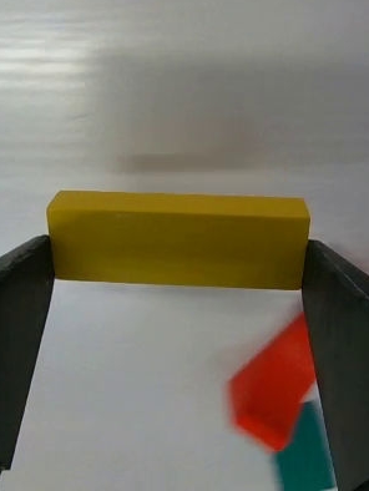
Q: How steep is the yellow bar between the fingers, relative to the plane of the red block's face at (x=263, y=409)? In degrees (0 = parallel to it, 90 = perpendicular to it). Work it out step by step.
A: Ends: left (x=46, y=239); right (x=309, y=243)
Axis, right to left (right, down, forward): (-1.00, -0.02, 0.09)
Other normal: (-0.26, -0.18, -0.95)
Result: 10°
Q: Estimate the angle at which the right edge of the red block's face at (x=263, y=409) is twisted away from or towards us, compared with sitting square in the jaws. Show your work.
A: Normal (right, down, forward): (-0.26, -0.18, -0.95)
Line between the fingertips: (1.00, 0.01, -0.03)
Result: towards us by 13°
